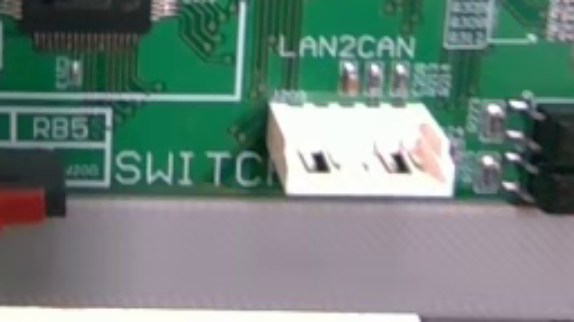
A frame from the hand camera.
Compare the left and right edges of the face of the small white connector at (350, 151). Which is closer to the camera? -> left
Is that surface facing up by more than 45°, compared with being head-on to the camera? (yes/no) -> no
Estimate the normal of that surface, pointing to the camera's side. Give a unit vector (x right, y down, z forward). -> x=0.21, y=-0.45, z=-0.87
